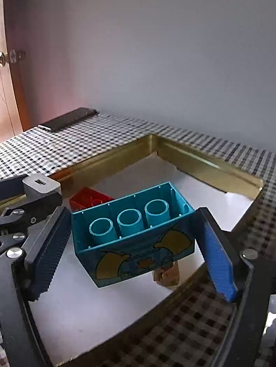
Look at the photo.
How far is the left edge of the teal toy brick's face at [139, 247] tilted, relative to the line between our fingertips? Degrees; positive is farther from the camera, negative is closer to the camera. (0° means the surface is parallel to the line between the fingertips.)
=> -16
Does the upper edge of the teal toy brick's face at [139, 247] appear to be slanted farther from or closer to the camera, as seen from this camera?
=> closer
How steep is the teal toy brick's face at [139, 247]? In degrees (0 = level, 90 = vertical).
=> 84 deg
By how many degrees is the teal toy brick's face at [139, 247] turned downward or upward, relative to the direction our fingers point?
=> 7 deg down
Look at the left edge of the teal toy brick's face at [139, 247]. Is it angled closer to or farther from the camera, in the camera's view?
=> closer
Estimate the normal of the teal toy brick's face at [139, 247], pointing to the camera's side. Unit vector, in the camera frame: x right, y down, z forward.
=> (0.30, 0.48, -0.82)
